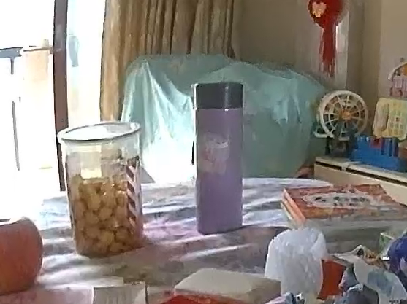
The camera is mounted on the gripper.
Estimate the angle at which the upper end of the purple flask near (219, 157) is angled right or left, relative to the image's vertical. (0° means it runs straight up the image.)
1 degree left

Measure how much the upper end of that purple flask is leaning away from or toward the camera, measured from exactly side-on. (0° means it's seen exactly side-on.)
7 degrees toward the camera

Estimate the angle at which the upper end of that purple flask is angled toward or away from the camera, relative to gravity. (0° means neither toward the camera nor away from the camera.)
5 degrees away from the camera

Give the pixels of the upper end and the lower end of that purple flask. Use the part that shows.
(218, 81) and (220, 234)

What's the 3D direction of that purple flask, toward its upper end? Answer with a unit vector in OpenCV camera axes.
x=-0.03, y=-0.99, z=-0.10

